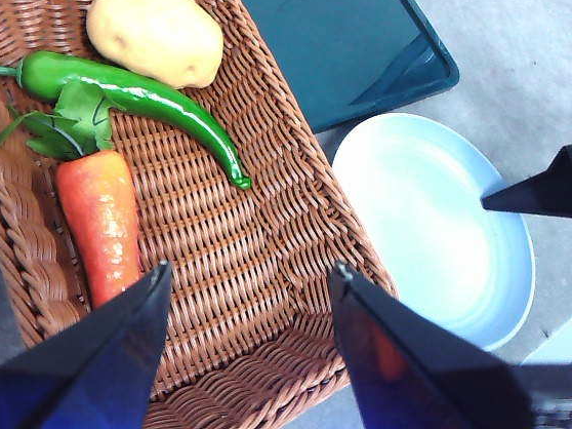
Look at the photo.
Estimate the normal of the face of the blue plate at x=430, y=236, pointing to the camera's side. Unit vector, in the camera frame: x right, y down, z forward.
(0.41, -0.33, -0.85)
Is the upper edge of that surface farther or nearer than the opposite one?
farther
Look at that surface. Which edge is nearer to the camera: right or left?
left
